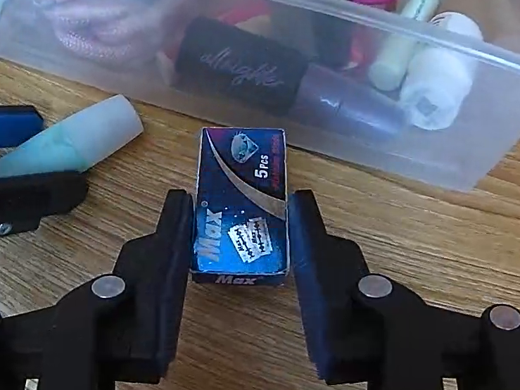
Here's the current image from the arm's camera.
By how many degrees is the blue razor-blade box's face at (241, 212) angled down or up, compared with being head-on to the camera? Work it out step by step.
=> Normal (right, down, forward): [0.02, -0.42, -0.91]
Result: 22 deg up
